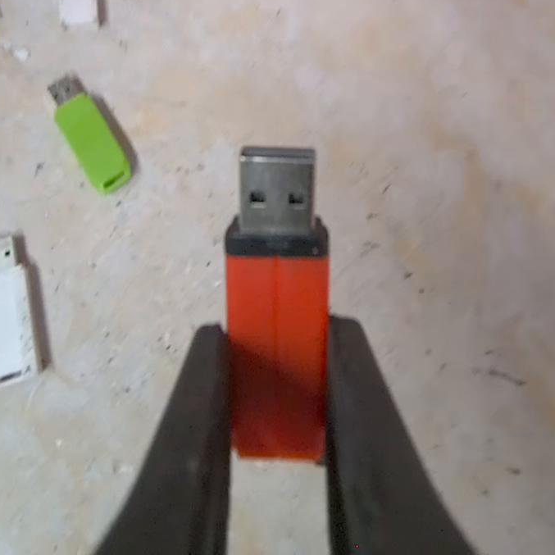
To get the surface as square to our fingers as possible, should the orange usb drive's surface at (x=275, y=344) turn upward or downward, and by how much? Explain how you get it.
Normal (right, down, forward): x=0.01, y=0.52, z=-0.85
Fingers: x=0.00, y=-0.73, z=0.68
Result: Turn it 16° down
